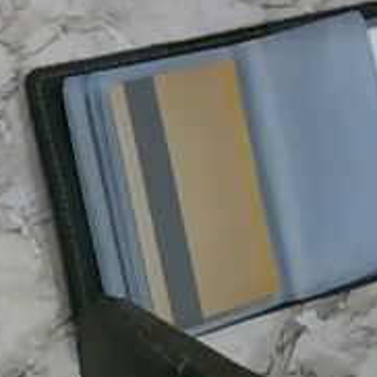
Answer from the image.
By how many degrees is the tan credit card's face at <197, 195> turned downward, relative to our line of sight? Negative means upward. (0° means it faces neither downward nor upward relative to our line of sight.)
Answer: -3
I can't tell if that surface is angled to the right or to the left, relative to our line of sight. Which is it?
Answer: To the right.
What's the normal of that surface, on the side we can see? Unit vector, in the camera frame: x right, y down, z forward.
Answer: [0.64, -0.04, -0.77]
